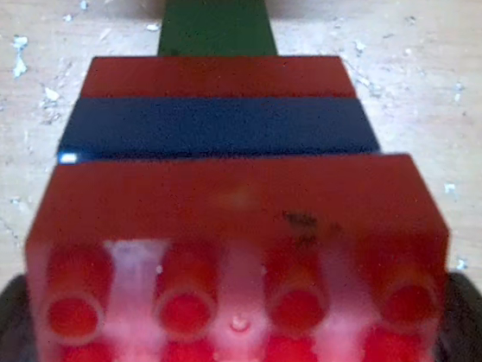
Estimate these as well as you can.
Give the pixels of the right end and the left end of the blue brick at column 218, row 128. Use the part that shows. column 377, row 124 and column 58, row 132
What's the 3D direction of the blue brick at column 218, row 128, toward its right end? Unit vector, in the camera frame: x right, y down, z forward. [1.00, -0.03, 0.04]
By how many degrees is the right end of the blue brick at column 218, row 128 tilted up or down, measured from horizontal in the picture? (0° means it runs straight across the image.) 1° up.
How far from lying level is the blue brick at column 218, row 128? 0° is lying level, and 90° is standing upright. 2°.
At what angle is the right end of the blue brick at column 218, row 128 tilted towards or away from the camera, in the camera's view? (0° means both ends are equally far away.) 1° away.
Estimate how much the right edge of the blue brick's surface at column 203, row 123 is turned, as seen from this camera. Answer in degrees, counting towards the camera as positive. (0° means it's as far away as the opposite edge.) 3
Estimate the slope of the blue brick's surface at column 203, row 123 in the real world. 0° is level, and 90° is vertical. 90°.
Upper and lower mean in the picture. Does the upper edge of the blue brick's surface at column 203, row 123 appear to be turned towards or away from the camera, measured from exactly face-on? Away.
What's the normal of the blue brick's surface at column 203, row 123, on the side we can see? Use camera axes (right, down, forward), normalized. [0.00, -0.79, -0.62]
